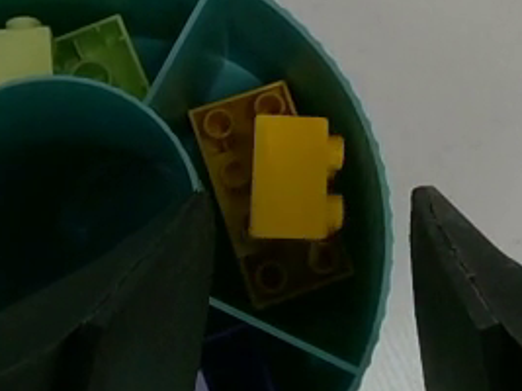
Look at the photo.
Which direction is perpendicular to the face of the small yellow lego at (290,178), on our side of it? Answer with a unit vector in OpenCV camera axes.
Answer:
[0.05, -0.12, -0.99]
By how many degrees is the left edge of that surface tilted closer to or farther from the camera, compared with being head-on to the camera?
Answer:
5° closer to the camera
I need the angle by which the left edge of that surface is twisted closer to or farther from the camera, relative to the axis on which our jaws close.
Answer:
9° closer to the camera
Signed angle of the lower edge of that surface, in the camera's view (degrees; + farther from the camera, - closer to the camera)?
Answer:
-8
